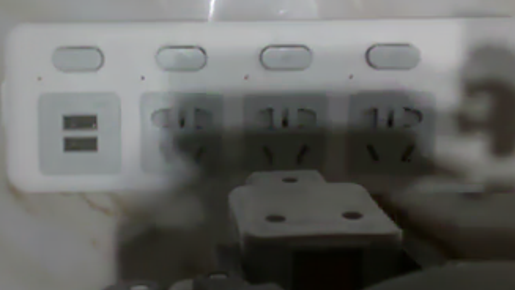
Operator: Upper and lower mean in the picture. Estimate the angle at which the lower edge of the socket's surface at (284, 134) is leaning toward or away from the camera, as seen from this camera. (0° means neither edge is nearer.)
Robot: Away from the camera by 9 degrees
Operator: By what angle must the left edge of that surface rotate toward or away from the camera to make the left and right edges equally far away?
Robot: Turn it away from the camera by 6 degrees
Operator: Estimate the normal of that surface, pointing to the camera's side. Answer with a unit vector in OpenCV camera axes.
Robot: x=0.07, y=0.16, z=-0.98
